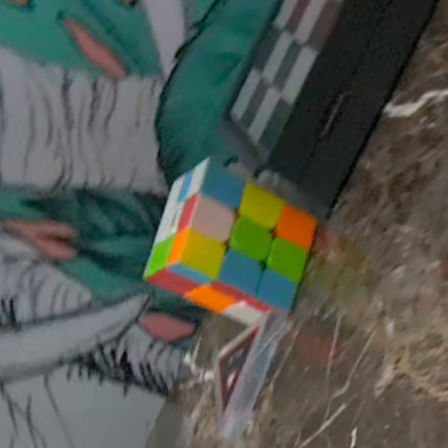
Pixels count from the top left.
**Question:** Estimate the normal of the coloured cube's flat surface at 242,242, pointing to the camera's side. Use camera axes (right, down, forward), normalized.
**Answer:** x=0.26, y=-0.20, z=-0.94

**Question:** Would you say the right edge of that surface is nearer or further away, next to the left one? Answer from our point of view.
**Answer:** Further away.

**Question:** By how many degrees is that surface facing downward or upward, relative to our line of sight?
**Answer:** 11° upward.

